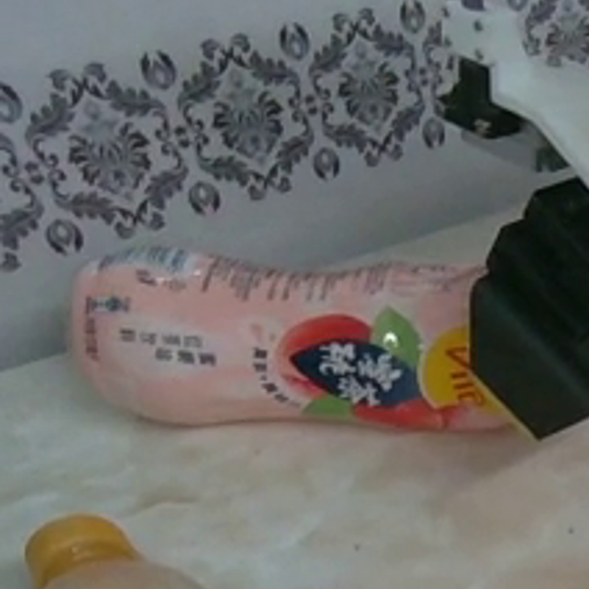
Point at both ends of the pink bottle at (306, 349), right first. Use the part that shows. (509, 358) and (69, 337)
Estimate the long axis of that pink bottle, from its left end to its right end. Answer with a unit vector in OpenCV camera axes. [0.90, -0.02, -0.43]
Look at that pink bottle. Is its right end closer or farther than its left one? Closer.
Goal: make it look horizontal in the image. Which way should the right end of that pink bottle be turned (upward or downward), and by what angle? Turn it up by 3 degrees.
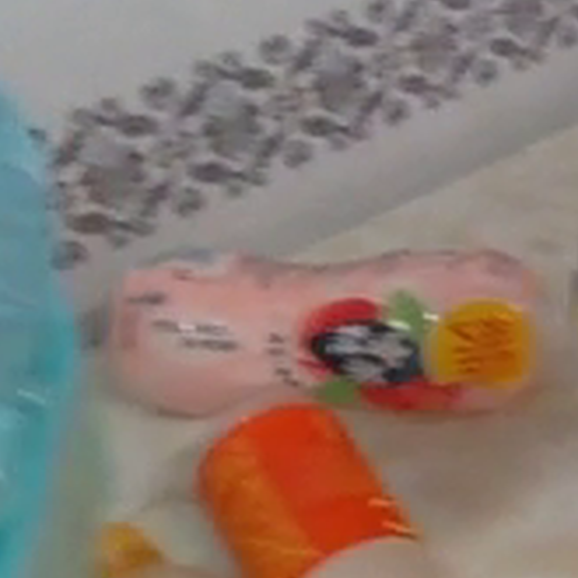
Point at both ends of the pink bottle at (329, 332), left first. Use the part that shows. (106, 336) and (538, 329)
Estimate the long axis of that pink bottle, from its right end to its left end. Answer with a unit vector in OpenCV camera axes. [-0.94, 0.02, 0.34]
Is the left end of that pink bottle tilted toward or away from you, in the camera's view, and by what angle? Away by 19 degrees.
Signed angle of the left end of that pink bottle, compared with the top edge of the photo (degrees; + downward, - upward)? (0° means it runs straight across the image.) 1
